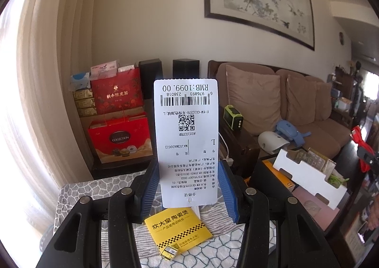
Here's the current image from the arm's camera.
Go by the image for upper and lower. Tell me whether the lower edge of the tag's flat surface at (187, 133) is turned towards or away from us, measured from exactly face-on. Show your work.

Normal (right, down, forward): x=0.12, y=0.16, z=-0.98
Result: Away.

